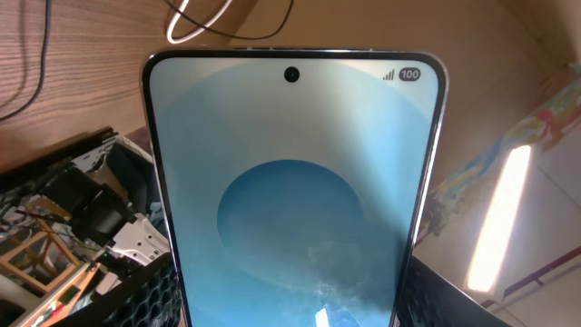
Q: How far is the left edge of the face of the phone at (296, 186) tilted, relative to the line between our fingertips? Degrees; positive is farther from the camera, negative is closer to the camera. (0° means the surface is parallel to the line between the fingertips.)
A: 0
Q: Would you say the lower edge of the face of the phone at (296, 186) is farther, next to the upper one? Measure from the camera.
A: yes
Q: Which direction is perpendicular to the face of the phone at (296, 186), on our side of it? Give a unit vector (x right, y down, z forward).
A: x=-0.01, y=0.35, z=-0.94
